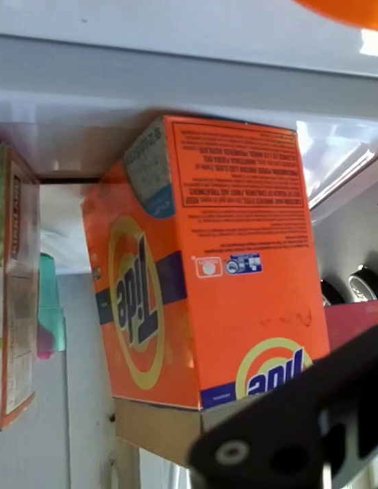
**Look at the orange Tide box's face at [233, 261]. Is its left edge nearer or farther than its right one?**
Nearer

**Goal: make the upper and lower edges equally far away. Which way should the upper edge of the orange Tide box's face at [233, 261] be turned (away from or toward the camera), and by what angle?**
Turn it 9° toward the camera

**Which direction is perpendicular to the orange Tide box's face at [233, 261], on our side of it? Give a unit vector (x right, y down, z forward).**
(0.36, -0.17, -0.92)

